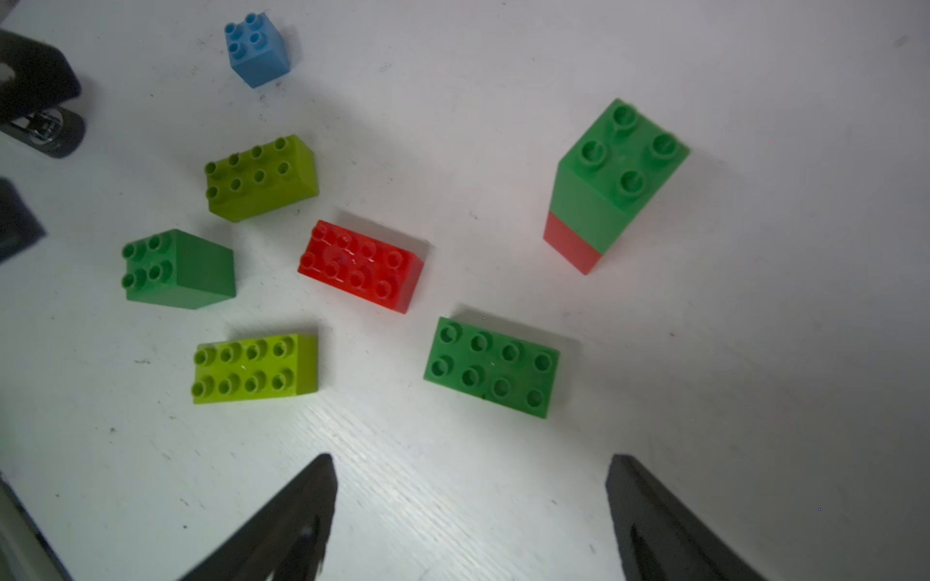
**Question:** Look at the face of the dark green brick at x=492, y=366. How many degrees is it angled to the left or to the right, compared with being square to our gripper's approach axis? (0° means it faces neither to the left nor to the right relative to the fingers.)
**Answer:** 11 degrees to the left.

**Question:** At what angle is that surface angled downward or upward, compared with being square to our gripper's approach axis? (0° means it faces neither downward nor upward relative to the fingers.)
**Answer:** 37 degrees upward.

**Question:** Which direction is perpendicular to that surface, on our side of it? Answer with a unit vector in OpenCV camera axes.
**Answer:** [-0.17, -0.17, -0.97]

